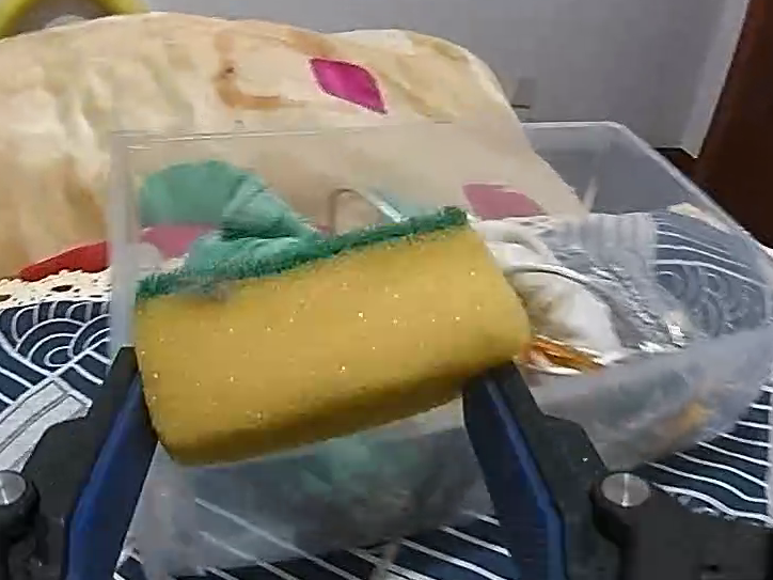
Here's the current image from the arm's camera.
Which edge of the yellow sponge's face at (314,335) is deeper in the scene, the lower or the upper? upper
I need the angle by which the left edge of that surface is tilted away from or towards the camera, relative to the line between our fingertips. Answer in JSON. {"direction": "away", "degrees": 3}
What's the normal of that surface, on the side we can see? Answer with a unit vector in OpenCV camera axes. [0.06, -0.27, -0.96]
